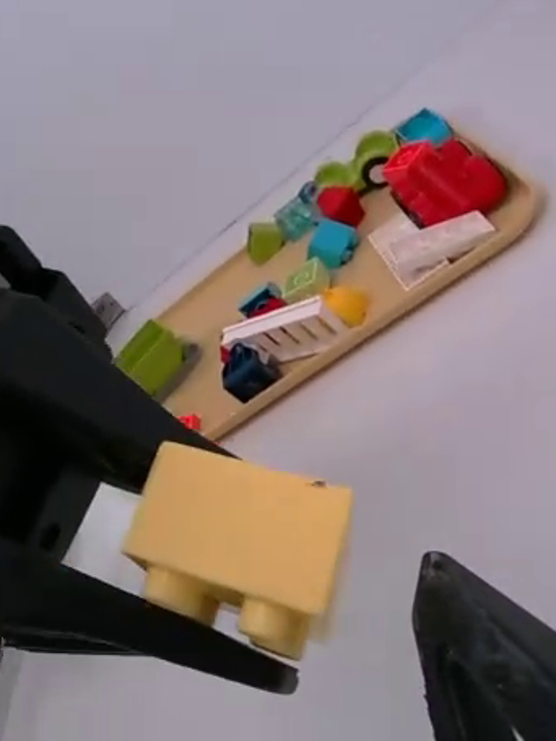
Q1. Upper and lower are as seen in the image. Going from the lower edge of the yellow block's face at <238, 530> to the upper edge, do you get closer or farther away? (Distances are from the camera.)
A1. Farther away

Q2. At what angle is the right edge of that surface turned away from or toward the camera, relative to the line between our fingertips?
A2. Toward the camera by 8°

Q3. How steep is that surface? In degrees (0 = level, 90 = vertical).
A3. 42°

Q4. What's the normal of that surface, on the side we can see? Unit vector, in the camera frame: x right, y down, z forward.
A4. (-0.05, -0.44, -0.90)

